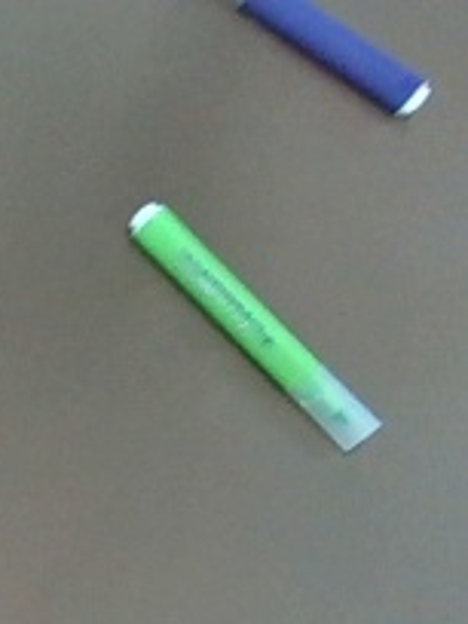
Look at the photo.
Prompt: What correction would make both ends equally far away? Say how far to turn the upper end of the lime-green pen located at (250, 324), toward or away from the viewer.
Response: 0°.

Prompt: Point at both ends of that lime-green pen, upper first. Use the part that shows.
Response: (139, 212) and (364, 440)

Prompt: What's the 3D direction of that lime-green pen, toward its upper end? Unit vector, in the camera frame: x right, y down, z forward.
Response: x=-0.68, y=-0.74, z=0.02

